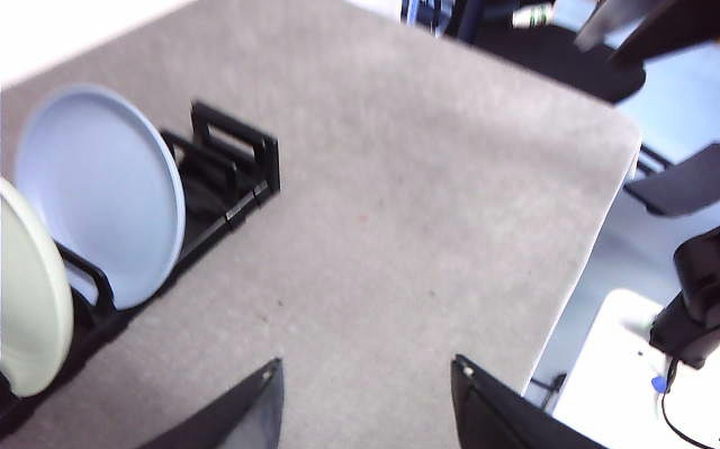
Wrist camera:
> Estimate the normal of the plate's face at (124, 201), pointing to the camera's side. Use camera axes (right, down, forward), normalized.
[-0.21, 0.03, -0.98]
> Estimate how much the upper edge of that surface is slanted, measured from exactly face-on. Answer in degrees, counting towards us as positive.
0
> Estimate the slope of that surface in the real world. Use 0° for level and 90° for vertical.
49 degrees
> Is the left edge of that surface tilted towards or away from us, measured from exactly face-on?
away from us
